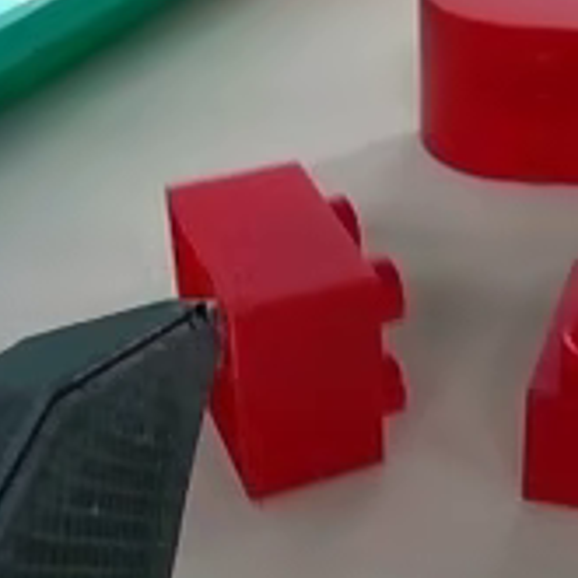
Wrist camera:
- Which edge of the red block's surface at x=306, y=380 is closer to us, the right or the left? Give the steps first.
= Normal (right, down, forward): [0.27, 0.50, -0.83]
Result: Left.
